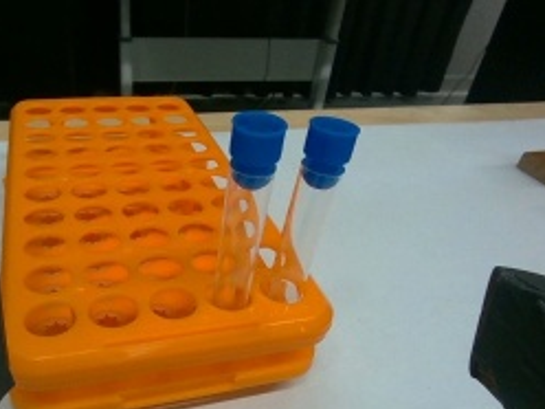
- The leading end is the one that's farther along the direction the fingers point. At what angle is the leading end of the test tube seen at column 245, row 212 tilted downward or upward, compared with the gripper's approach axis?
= 63° down
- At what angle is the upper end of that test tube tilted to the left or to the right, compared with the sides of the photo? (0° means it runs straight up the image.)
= 9° right
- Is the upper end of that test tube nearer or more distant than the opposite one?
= nearer
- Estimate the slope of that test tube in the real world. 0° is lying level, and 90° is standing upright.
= 82°
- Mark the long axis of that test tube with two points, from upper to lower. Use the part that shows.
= column 260, row 111 and column 230, row 309
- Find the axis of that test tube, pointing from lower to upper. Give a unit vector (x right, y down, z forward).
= (0.15, -0.78, -0.61)
